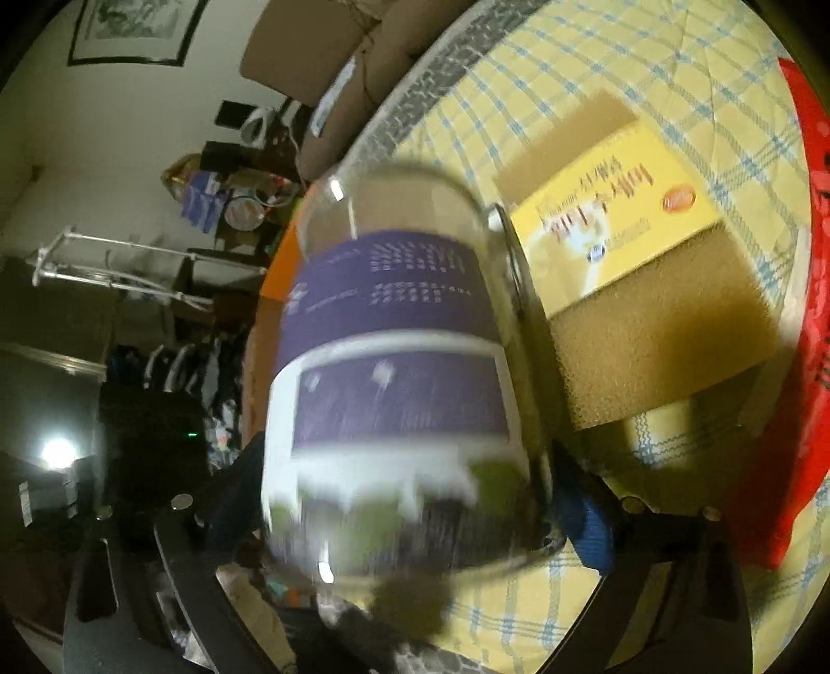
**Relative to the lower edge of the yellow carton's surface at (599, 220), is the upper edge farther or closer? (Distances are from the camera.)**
farther

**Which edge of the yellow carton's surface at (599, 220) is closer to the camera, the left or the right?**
right

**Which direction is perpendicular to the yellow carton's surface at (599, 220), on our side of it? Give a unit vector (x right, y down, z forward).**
[-0.81, -0.14, -0.57]

